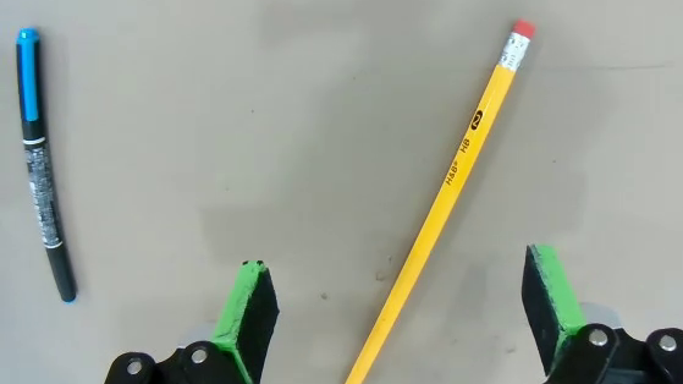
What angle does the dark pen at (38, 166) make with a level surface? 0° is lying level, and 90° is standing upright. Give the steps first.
Ends: upper (27, 28); lower (71, 301)
Axis, lower to upper (right, down, forward): (0.12, -0.88, -0.46)
Up: (-0.04, 0.44, -0.90)
Result: 2 deg
